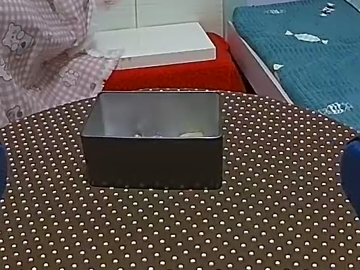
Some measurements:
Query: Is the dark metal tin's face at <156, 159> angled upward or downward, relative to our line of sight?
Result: downward
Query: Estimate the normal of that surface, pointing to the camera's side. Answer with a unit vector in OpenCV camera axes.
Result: x=-0.07, y=0.57, z=-0.82
